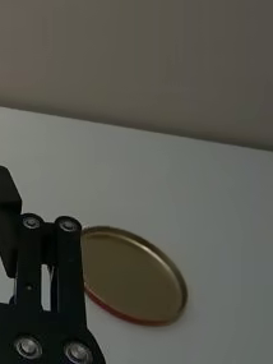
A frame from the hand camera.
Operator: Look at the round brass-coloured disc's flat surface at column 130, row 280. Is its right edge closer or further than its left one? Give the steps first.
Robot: Normal (right, down, forward): (0.41, -0.66, -0.63)
Result: Further
